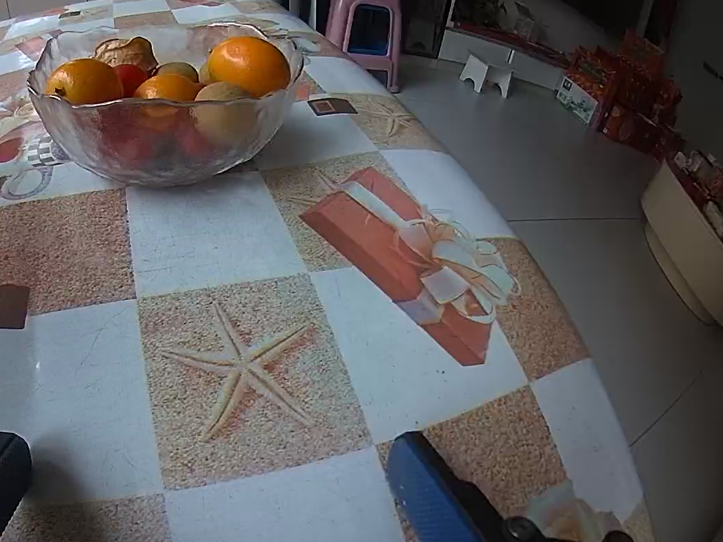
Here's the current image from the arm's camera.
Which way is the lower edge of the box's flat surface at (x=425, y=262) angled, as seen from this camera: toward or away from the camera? Toward.
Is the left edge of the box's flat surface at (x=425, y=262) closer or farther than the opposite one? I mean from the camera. Closer.
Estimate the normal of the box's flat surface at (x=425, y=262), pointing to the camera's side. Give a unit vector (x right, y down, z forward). (0.20, -0.64, -0.74)
